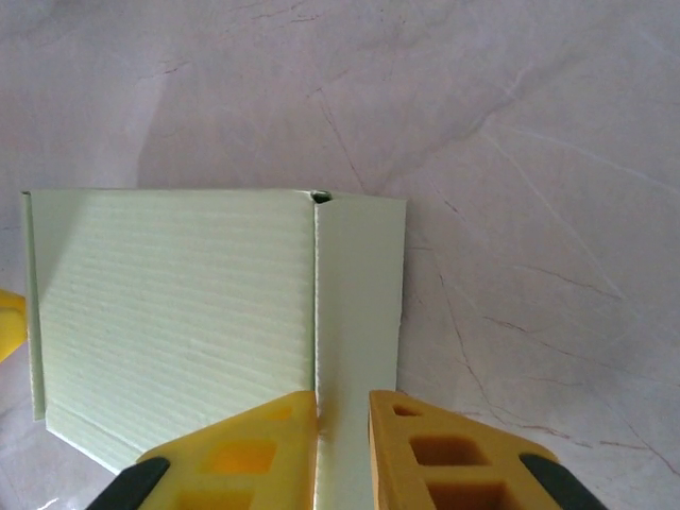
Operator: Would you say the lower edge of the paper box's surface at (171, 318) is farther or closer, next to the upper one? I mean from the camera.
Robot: farther
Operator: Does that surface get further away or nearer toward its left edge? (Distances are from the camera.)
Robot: further away
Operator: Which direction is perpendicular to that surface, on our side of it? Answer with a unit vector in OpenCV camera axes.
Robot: [-0.52, 0.07, -0.85]
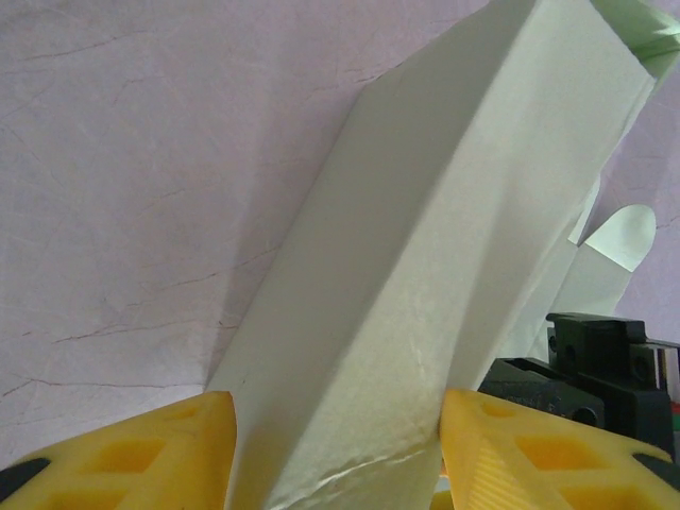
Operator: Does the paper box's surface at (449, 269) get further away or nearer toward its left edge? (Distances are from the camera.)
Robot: nearer
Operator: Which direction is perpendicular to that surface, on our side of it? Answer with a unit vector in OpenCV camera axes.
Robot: [0.32, 0.12, -0.94]
